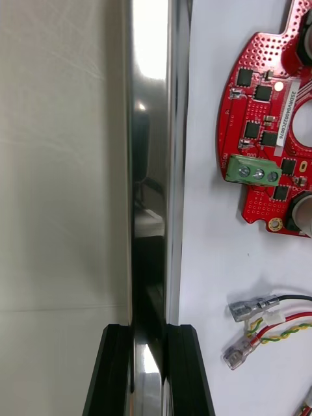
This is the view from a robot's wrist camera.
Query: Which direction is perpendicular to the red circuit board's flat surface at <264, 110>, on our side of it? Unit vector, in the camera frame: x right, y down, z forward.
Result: [0.08, 0.26, -0.96]
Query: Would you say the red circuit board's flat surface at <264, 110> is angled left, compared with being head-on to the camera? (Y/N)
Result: N
